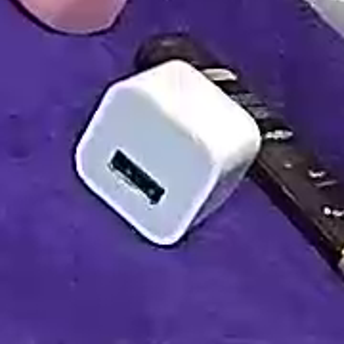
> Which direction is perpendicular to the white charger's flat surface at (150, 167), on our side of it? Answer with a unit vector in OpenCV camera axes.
(-0.35, 0.25, -0.90)
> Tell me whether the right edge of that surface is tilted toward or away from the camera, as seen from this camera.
Toward the camera
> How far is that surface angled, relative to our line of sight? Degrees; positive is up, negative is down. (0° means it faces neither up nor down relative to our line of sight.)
-15
